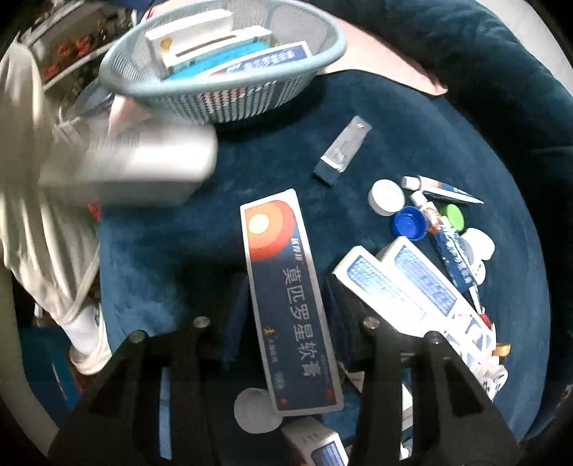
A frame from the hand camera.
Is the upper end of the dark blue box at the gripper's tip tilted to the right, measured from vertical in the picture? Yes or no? no
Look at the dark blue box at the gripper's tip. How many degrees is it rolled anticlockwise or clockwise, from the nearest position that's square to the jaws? 14 deg anticlockwise
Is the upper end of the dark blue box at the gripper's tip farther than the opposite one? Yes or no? yes
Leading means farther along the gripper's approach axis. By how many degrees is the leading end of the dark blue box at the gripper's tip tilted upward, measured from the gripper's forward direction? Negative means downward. 46
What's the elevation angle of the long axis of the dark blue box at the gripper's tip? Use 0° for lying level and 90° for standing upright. 11 deg
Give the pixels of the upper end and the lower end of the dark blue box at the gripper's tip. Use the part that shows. [266, 193] and [309, 417]
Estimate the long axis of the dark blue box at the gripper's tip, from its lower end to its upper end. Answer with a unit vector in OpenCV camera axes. [-0.19, -0.87, 0.46]
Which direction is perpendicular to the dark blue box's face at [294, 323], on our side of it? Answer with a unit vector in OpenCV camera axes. [-0.24, -0.42, -0.88]
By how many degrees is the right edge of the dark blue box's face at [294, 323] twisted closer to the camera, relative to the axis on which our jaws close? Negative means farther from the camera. 15
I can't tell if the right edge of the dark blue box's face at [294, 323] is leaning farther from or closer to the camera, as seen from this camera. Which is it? closer
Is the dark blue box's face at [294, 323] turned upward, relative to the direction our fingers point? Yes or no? yes
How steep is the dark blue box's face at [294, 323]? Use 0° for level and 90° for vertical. 21 deg
